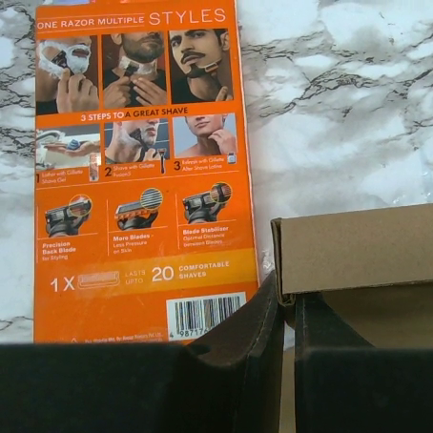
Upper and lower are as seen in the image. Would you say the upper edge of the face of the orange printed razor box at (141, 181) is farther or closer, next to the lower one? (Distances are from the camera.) farther
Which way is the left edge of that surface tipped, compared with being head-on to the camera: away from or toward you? away
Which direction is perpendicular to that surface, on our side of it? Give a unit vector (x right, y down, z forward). x=-0.17, y=-0.20, z=-0.96
